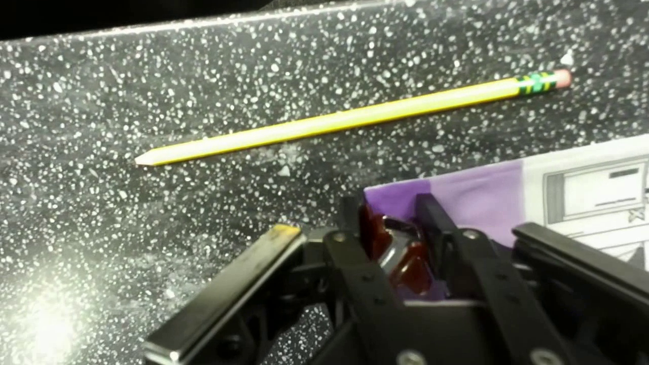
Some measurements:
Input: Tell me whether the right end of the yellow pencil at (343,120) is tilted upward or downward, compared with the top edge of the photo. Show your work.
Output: Ends: right (571,75); left (135,161)
Result: up
